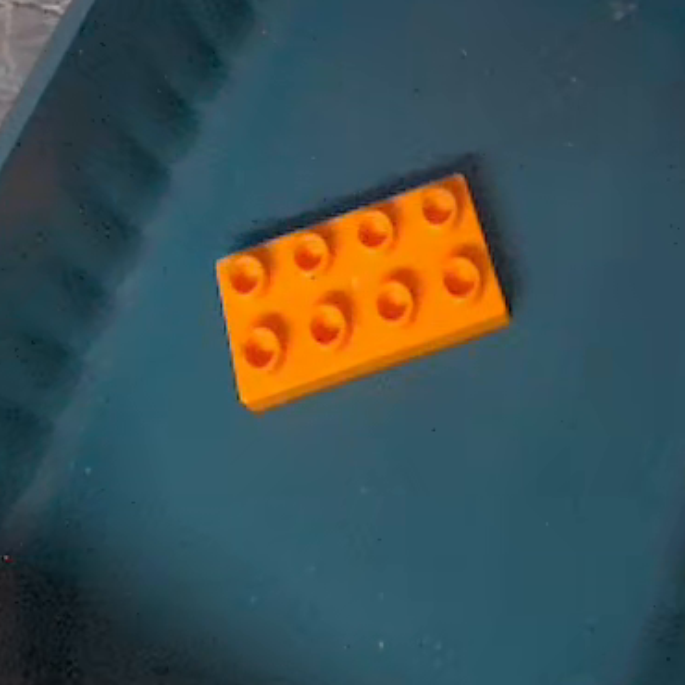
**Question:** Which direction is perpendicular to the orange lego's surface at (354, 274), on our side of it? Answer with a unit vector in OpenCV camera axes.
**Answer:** (-0.22, -0.19, -0.96)

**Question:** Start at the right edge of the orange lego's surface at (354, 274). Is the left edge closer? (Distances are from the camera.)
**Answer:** no

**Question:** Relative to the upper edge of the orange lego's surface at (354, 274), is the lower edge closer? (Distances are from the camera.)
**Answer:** yes

